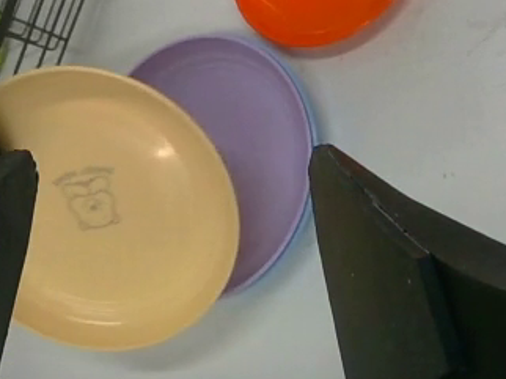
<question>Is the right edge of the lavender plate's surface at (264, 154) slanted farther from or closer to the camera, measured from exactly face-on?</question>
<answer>Closer.</answer>
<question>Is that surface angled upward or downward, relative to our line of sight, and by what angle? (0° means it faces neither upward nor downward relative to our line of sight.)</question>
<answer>Up by 8 deg.</answer>
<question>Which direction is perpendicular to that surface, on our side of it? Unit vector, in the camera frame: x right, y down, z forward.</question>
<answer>x=-0.56, y=-0.07, z=-0.82</answer>
